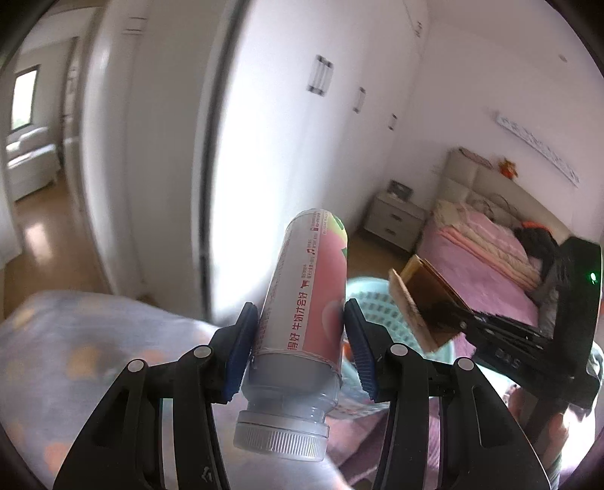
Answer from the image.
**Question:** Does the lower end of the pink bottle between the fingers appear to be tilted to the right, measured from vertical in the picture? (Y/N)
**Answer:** N

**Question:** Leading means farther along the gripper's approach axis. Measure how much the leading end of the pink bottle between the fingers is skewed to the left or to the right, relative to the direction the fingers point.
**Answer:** To the right by 9 degrees

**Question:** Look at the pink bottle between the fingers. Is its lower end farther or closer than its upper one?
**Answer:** Closer

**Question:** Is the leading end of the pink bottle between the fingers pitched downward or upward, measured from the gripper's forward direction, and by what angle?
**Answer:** Upward by 29 degrees

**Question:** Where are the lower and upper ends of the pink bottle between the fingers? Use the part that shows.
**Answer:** (x=278, y=459) and (x=318, y=208)

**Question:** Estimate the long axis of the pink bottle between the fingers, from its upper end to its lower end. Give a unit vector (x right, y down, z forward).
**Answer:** x=-0.13, y=0.68, z=-0.72

